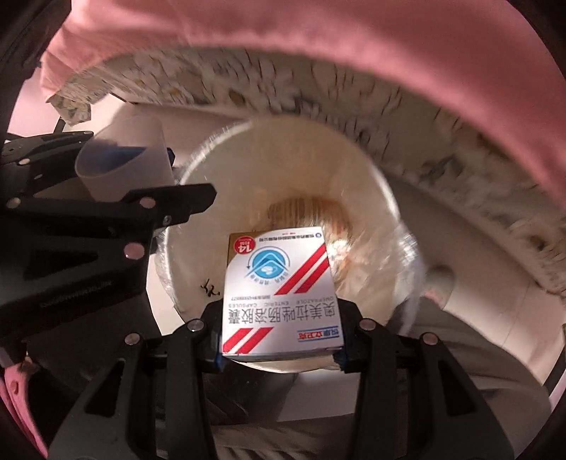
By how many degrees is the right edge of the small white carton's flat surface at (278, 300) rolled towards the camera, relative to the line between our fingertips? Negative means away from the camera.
6
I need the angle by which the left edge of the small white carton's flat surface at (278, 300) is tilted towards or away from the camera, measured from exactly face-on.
away by 6°
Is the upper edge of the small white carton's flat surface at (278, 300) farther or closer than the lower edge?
farther
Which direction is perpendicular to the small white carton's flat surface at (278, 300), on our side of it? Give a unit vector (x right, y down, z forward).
[-0.09, -0.61, -0.79]
